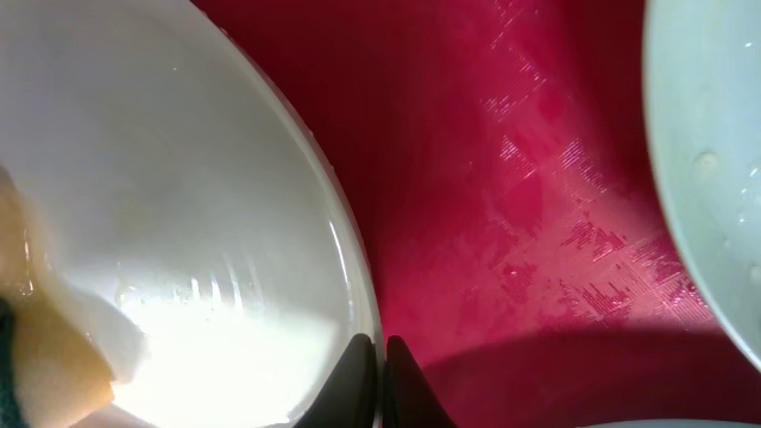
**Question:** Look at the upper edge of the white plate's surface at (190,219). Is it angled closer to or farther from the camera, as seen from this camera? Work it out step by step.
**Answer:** Normal (right, down, forward): x=-0.22, y=0.36, z=-0.91
Result: closer

